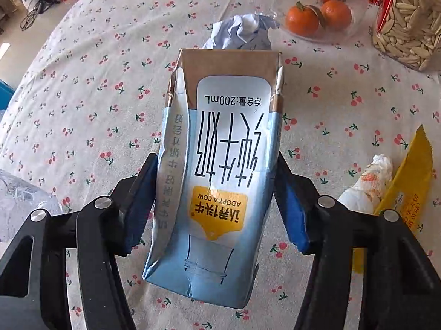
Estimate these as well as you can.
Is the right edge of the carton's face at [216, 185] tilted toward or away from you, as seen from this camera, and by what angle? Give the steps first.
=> Normal (right, down, forward): x=-0.23, y=0.00, z=-0.97
Result: 15° toward
